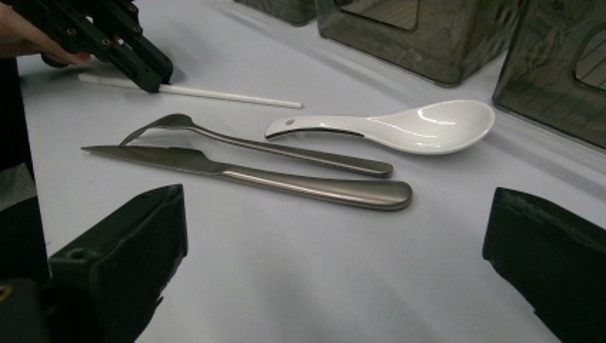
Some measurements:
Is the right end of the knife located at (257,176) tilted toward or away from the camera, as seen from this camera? Toward.
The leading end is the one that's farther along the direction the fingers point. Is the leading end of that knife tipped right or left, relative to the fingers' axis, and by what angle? 67° left.
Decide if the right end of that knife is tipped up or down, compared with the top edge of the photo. Down.
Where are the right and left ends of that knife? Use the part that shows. (410,204) and (83,143)
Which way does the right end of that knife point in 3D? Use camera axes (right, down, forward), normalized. [0.92, 0.16, -0.35]
